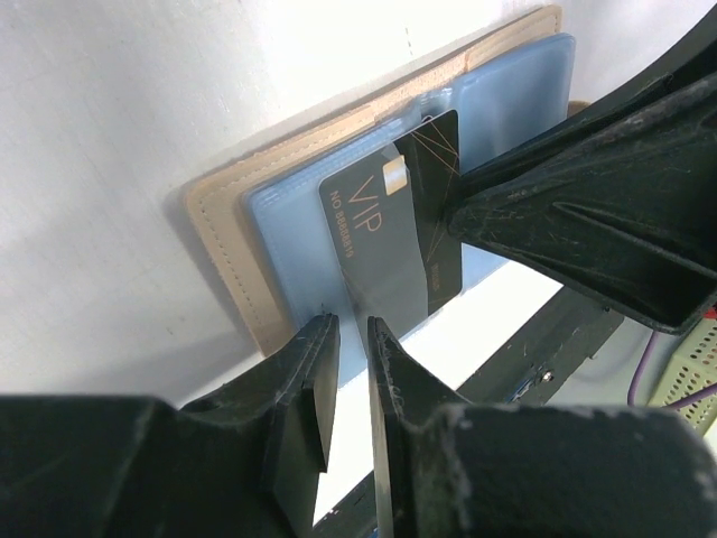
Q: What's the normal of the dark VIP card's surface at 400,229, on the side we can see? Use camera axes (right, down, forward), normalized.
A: [0.57, 0.47, -0.67]
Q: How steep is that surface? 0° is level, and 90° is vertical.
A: 5 degrees
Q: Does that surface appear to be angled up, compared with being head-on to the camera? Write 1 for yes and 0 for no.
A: 0
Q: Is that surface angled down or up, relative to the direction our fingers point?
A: Up
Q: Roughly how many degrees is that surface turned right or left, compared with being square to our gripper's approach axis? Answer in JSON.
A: {"direction": "right", "degrees": 37}
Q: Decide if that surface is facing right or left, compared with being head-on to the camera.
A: Right
